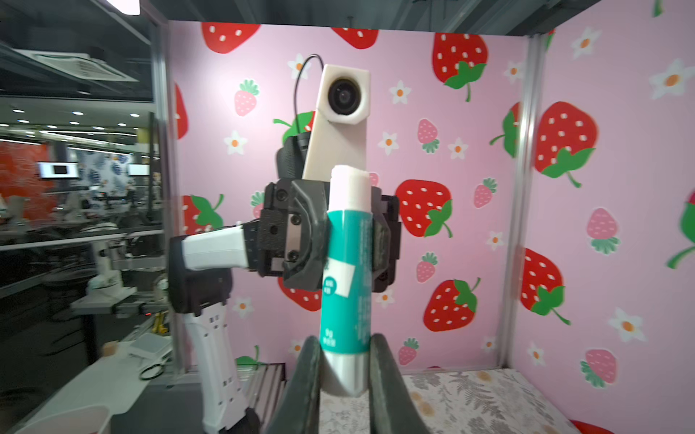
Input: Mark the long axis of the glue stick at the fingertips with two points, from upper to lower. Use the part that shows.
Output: (352, 165) and (345, 396)
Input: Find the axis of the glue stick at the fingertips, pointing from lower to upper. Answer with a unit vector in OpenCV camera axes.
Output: x=0.04, y=-0.96, z=0.28
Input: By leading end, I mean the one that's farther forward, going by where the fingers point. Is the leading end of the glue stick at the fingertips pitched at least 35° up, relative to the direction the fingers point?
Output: Yes
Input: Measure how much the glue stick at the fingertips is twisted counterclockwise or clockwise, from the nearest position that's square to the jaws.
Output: 3° clockwise
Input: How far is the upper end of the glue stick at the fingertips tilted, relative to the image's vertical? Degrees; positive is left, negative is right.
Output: -2
